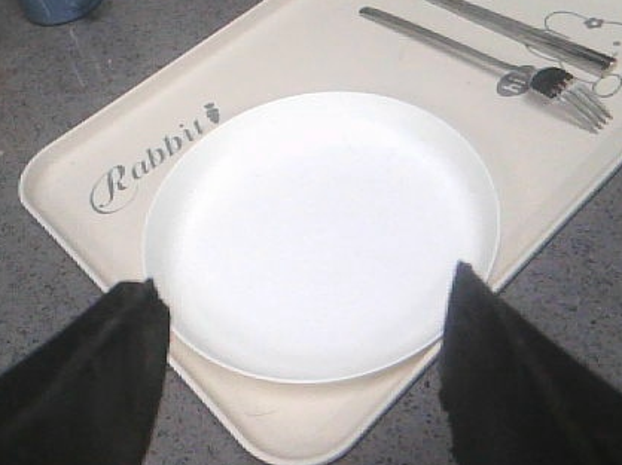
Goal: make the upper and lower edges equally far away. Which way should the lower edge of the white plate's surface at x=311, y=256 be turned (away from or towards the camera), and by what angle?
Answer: Turn it away from the camera by 34 degrees
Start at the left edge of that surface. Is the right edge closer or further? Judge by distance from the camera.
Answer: Closer
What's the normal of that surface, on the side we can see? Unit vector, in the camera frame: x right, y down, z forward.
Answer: [-0.13, -0.59, -0.80]
